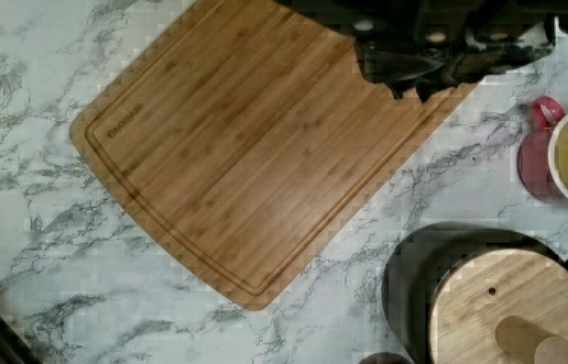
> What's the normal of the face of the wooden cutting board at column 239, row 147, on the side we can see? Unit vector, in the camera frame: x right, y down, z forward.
(-0.04, -0.02, -1.00)
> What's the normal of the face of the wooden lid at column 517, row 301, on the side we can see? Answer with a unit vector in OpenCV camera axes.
(-0.01, -0.09, -1.00)
